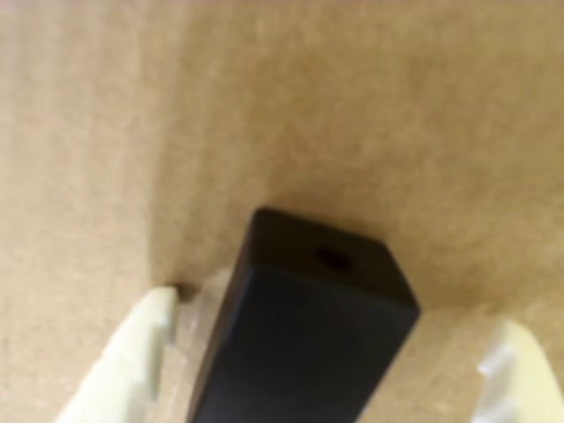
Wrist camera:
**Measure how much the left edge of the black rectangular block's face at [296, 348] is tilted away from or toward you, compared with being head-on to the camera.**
toward by 6°

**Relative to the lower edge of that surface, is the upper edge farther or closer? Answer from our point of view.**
closer

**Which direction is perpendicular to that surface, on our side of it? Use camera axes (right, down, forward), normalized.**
x=0.07, y=0.44, z=-0.90

